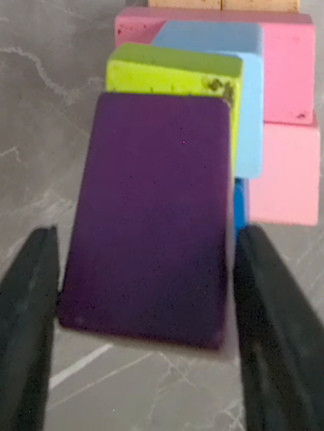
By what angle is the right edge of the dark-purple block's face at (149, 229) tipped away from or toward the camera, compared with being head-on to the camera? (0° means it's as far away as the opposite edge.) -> 6 degrees toward
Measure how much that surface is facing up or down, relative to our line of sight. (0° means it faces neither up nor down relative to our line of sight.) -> 7 degrees up
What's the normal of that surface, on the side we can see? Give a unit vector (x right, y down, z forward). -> x=-0.09, y=-0.14, z=-0.99
